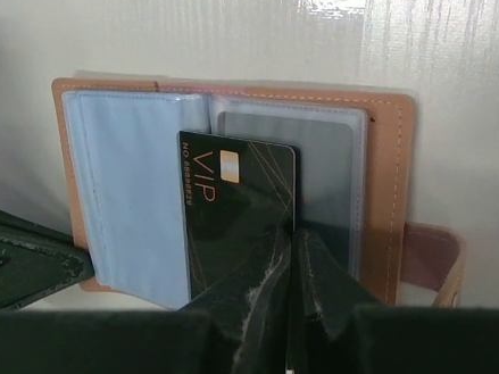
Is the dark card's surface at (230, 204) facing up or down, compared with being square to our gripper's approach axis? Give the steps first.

Normal (right, down, forward): x=-0.56, y=0.28, z=-0.78
Fingers: x=0.07, y=-0.77, z=0.63
Result: up

